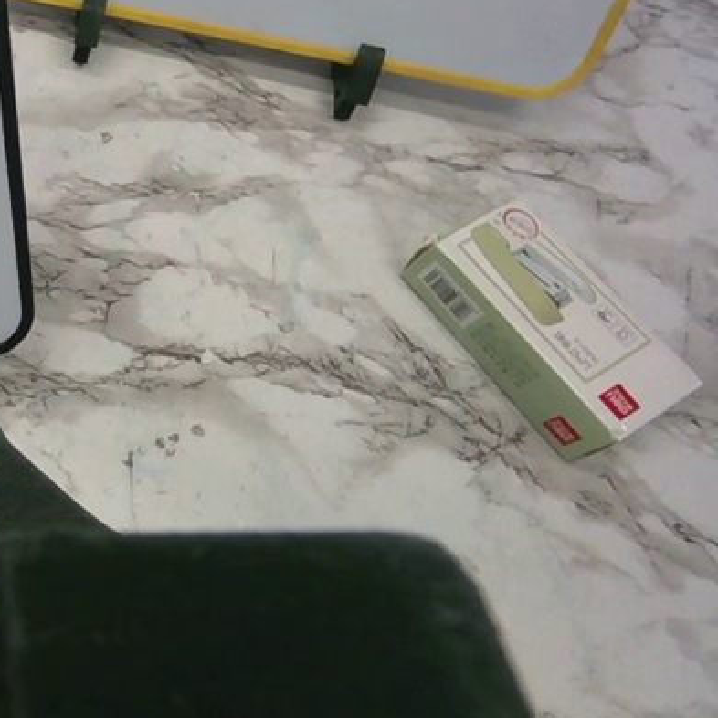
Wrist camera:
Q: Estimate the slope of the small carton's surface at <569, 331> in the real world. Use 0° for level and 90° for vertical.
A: 2°
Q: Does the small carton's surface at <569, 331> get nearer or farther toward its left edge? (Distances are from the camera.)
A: Nearer
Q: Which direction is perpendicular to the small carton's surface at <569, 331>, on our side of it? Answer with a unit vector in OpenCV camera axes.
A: [0.41, -0.34, -0.85]
